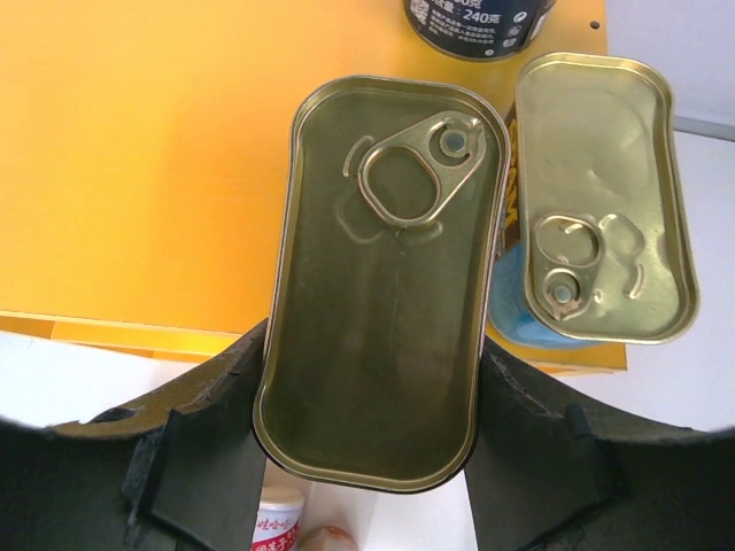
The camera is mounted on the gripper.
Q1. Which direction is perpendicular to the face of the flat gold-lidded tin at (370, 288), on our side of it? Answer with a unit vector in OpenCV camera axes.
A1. [-0.05, -0.10, -0.99]

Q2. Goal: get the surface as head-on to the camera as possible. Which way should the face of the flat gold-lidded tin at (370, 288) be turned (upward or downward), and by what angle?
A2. turn it downward by 4 degrees

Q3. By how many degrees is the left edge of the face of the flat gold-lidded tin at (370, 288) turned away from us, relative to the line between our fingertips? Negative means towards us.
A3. 3

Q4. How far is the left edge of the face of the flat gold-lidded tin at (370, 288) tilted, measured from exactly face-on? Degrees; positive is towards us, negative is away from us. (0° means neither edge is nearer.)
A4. -2

